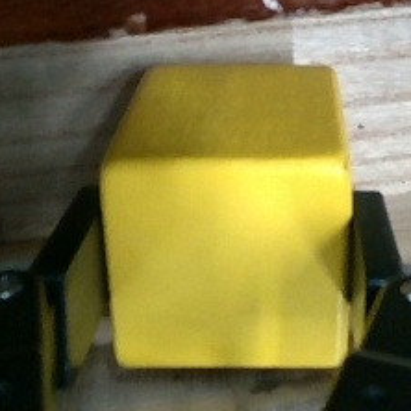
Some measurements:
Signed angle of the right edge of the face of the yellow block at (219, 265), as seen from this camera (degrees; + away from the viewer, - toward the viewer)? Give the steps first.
Normal (right, down, forward): [-0.10, 0.50, -0.86]
Result: -5
